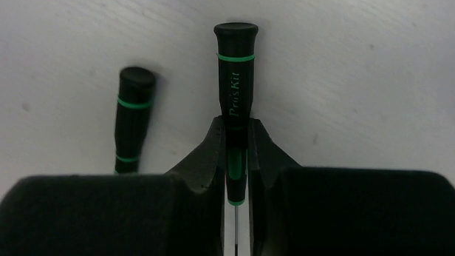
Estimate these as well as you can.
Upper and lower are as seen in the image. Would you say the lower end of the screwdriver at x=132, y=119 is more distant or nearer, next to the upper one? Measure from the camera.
More distant
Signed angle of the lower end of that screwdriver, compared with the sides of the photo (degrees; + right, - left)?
-8
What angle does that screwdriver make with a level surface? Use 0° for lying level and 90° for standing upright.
3°
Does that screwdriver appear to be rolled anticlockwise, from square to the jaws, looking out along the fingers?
No
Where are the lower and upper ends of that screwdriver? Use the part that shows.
x=125, y=173 and x=140, y=67
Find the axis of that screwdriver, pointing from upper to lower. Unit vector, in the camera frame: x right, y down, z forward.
x=-0.25, y=0.80, z=0.54
